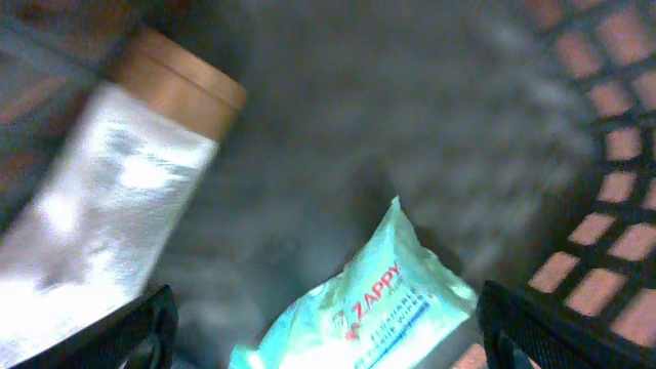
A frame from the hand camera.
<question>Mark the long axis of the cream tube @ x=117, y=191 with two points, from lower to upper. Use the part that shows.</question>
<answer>x=15, y=367 and x=195, y=55</answer>
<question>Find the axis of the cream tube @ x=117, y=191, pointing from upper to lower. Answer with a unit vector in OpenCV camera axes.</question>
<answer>x=-0.54, y=0.84, z=0.09</answer>
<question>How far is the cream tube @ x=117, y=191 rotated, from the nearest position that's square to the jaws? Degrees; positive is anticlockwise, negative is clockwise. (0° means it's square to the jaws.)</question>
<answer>-34</answer>
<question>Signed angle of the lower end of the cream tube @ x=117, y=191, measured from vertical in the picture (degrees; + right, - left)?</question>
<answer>-30</answer>
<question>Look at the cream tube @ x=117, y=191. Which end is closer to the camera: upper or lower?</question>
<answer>Upper</answer>
